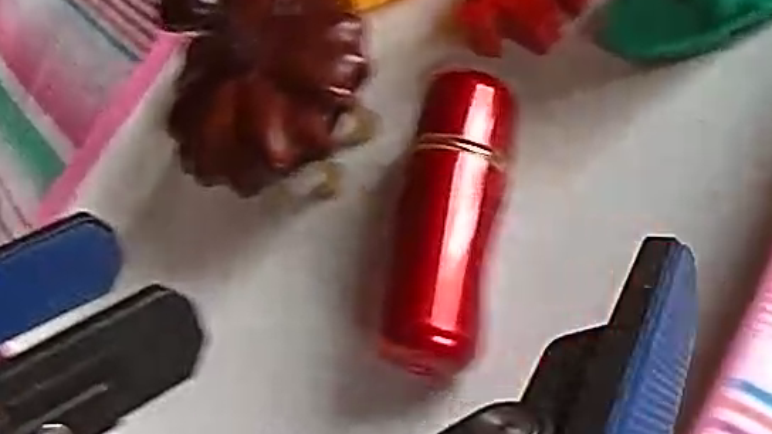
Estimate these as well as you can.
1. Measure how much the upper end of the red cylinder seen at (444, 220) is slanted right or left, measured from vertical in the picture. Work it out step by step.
Ends: upper (483, 71); lower (412, 370)
Result: right by 13°
